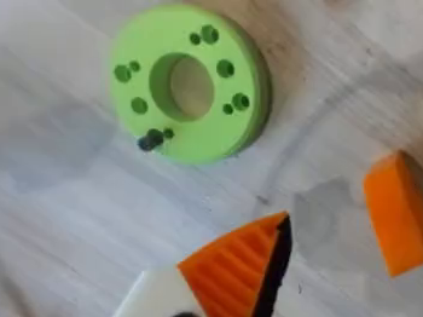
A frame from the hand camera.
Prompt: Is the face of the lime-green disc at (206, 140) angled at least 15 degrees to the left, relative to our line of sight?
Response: Yes

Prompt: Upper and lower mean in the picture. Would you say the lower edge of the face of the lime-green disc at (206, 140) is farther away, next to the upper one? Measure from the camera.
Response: Yes

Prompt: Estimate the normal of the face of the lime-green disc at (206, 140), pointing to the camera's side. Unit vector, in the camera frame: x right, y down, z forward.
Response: [-0.43, 0.17, -0.89]

